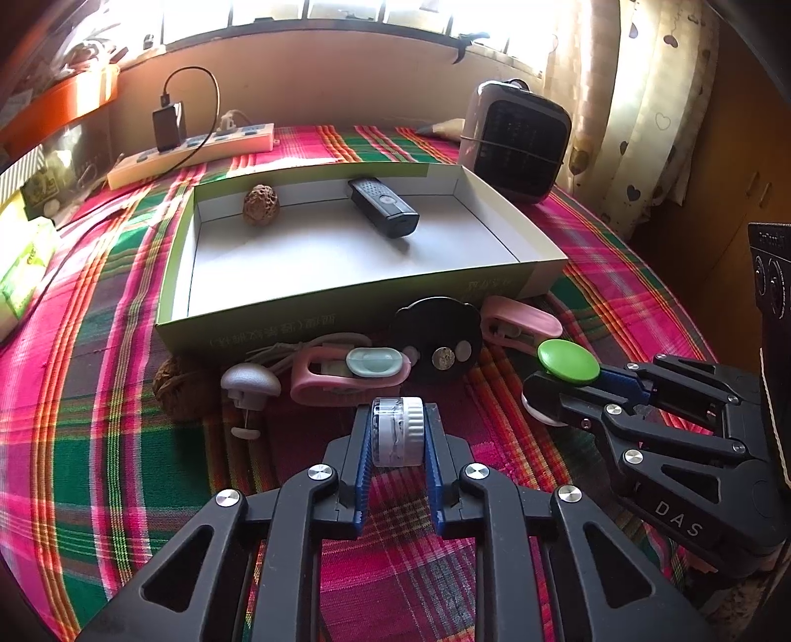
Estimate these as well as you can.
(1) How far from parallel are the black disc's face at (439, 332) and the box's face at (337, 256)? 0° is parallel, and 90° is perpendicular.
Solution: 47°
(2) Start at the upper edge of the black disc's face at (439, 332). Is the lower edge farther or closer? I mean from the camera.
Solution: farther
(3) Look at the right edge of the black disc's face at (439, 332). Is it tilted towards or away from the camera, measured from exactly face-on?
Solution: away from the camera
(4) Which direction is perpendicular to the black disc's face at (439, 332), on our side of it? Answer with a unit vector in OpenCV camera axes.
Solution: x=0.27, y=0.14, z=-0.95
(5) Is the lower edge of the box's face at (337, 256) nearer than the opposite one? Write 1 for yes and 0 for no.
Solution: 1
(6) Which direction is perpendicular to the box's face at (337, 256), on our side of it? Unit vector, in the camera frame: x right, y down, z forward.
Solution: x=0.17, y=-0.63, z=-0.76
